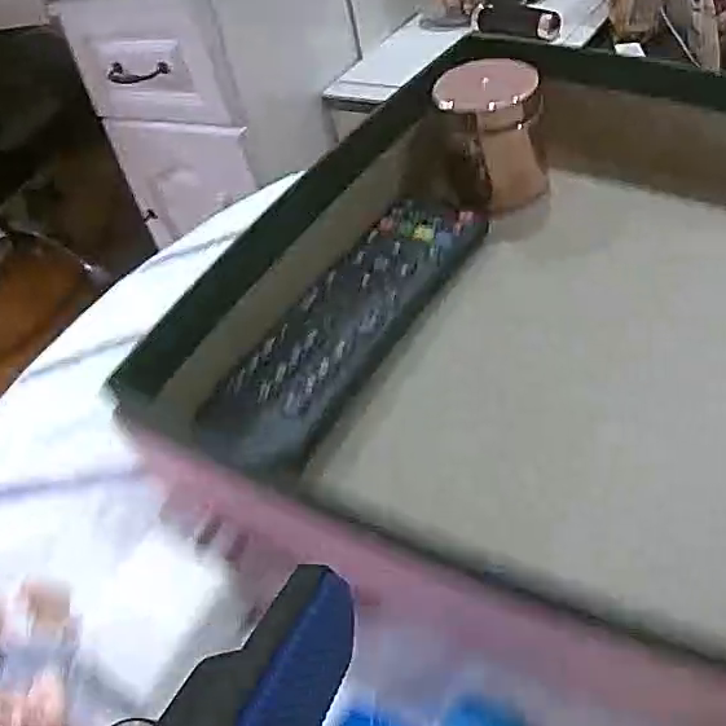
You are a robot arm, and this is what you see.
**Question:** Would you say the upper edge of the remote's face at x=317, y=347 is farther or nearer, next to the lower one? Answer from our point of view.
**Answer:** farther

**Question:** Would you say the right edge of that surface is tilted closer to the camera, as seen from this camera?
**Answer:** yep

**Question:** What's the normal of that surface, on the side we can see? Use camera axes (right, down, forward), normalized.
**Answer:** [-0.23, -0.68, -0.70]

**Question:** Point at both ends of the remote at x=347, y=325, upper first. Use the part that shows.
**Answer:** x=466, y=197 and x=233, y=458

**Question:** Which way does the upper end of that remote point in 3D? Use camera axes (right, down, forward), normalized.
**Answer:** [0.57, -0.67, 0.48]

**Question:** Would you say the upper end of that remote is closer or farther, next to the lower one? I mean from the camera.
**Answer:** farther

